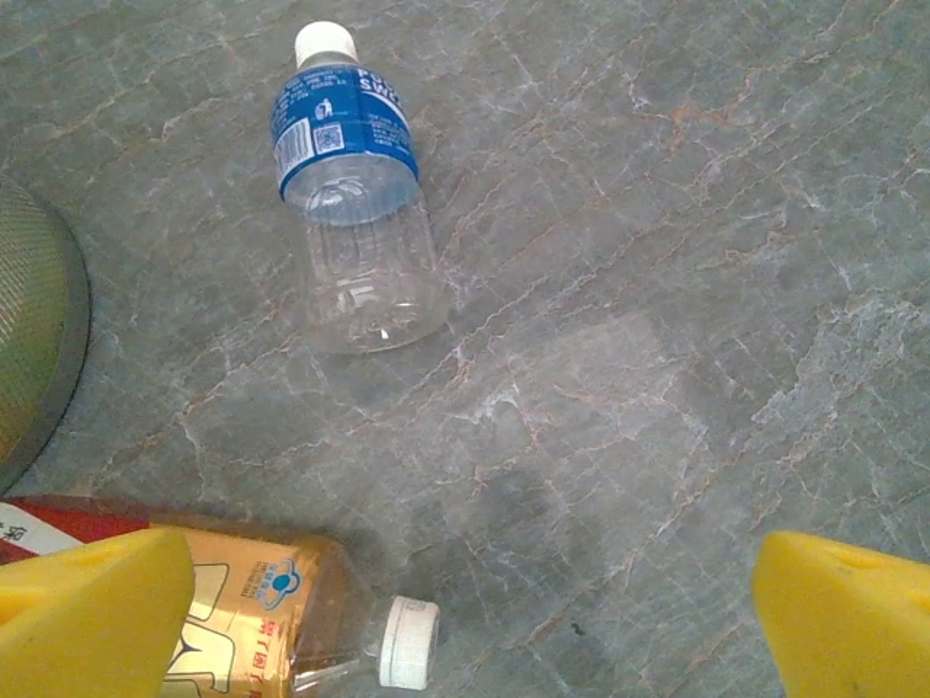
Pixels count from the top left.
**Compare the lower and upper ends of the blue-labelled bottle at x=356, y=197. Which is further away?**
Upper.

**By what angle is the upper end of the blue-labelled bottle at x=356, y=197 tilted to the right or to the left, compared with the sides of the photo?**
Left by 12 deg.

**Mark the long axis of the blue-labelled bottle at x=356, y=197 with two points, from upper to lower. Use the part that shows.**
x=318, y=22 and x=389, y=349

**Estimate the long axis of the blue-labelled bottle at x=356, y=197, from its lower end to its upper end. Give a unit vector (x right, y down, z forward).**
x=-0.24, y=-0.95, z=0.21

